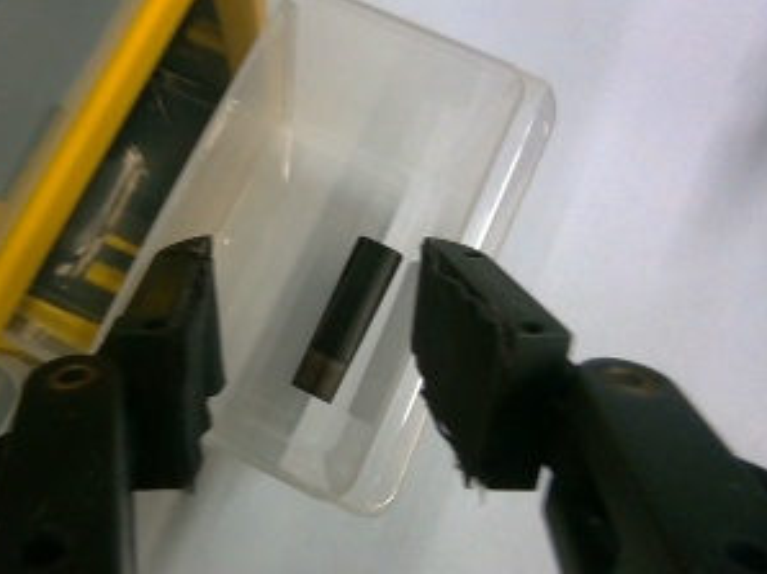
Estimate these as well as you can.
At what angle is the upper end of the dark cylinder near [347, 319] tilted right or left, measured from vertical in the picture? 26° right.
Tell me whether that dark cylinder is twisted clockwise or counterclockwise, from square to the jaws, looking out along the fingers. Clockwise.
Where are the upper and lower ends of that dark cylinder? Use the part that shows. [383, 244] and [310, 394]
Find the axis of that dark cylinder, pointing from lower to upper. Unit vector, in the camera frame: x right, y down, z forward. [0.42, -0.89, 0.18]
